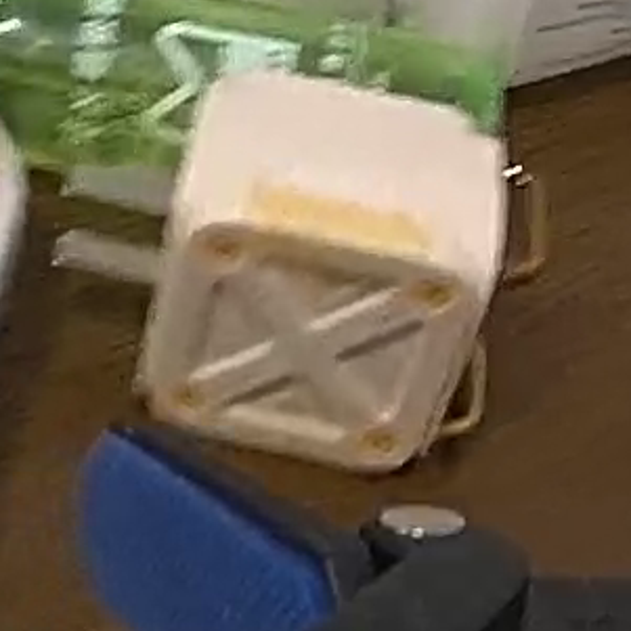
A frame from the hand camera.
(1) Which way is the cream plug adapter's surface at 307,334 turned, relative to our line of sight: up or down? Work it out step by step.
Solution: Normal (right, down, forward): x=-0.11, y=0.66, z=-0.74
Result: Down.
